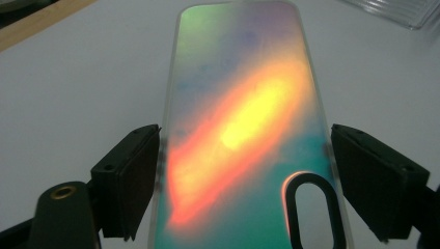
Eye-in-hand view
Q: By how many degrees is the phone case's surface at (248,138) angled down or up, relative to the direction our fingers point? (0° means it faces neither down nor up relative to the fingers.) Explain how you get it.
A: Normal (right, down, forward): [-0.06, -0.45, -0.89]
Fingers: [0.00, -0.30, 0.95]
Result: up by 44 degrees
